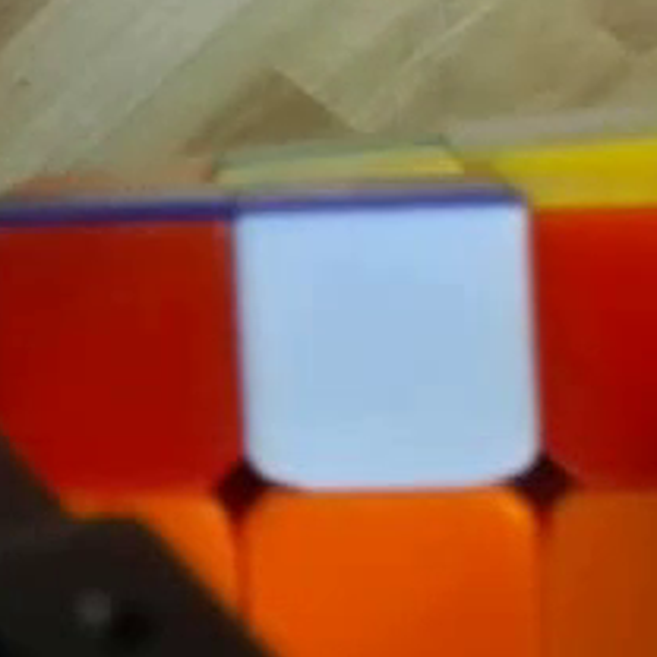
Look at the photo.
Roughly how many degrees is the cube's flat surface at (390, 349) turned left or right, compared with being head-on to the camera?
right by 8°

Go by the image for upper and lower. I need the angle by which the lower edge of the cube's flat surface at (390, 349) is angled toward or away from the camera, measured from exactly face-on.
away from the camera by 7°

